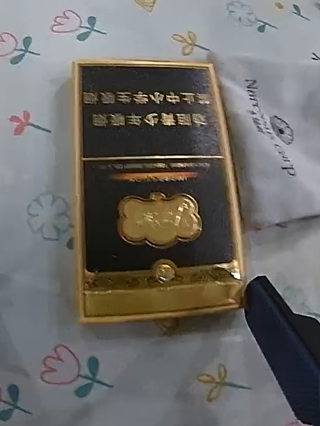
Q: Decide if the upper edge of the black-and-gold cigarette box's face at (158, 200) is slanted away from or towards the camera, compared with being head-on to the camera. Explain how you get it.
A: Normal (right, down, forward): [0.18, -0.20, -0.96]
Result: away
